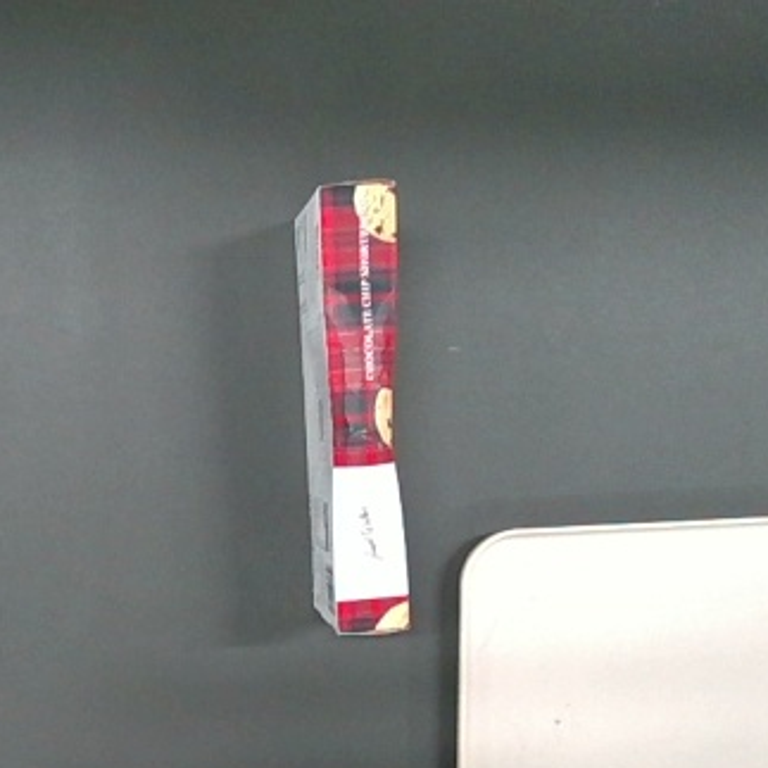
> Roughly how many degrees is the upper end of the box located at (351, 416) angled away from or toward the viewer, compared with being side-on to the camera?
0 deg.
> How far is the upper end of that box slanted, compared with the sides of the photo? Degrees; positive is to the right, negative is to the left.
-2
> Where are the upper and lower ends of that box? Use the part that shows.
(341, 184) and (359, 633)
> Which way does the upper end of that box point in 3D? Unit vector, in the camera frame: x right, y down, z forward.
[-0.06, -1.00, 0.03]
